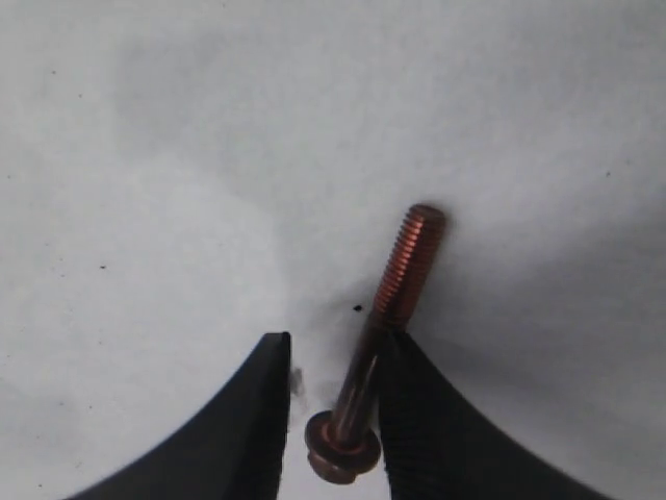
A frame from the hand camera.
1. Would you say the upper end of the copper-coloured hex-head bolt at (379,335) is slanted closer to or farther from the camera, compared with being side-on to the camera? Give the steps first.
Ends: upper (429,206); lower (324,479)
Axis, lower to upper (right, down, forward): x=0.28, y=-0.87, z=-0.40
Result: Closer
